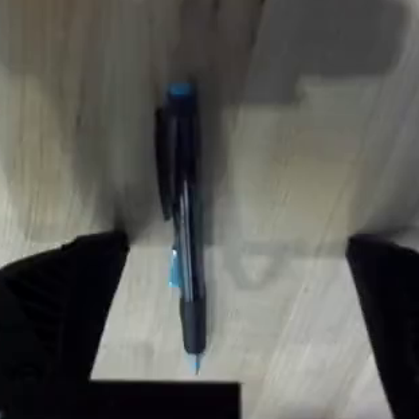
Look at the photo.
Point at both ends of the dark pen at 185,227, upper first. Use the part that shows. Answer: 171,84 and 199,372
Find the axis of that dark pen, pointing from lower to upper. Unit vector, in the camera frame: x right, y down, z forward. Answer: (-0.05, -0.82, -0.57)
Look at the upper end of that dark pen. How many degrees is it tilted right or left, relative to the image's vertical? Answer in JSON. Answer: {"direction": "left", "degrees": 5}
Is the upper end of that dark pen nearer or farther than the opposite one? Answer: Nearer
